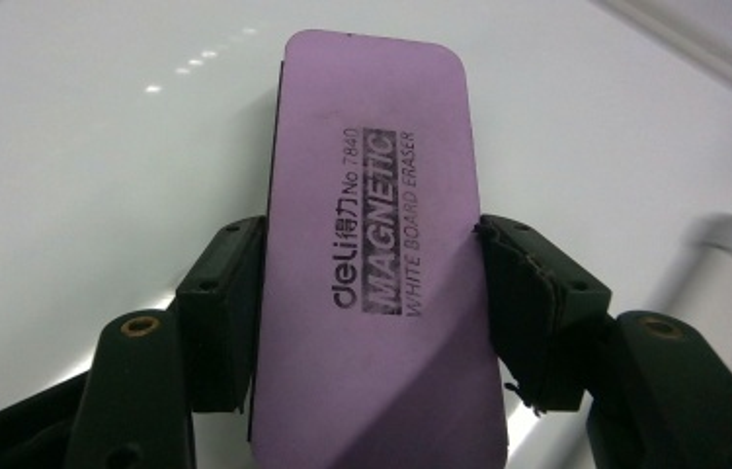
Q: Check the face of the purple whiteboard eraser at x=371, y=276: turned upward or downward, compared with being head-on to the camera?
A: up
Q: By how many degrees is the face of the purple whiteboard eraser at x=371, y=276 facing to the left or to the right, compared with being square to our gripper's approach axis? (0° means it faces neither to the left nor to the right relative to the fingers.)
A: right by 8°
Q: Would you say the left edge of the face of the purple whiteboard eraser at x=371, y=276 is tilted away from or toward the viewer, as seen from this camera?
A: toward
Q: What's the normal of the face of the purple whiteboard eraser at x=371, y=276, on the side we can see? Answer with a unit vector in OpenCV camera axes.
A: x=0.18, y=-0.37, z=-0.91
